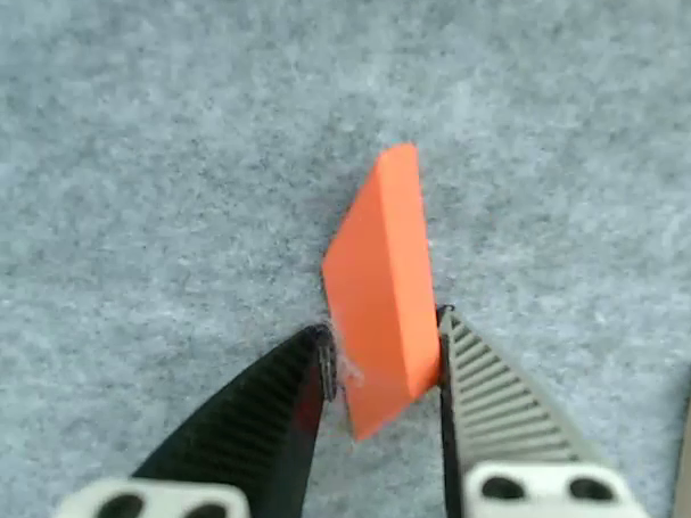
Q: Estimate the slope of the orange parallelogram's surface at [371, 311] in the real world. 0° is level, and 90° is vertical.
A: 46°
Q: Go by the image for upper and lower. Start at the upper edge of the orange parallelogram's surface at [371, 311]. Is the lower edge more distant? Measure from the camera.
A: Yes
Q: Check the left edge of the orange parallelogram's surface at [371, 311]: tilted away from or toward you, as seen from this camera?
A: Away
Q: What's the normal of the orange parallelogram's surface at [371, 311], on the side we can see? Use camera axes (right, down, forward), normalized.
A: (-0.74, 0.37, -0.57)
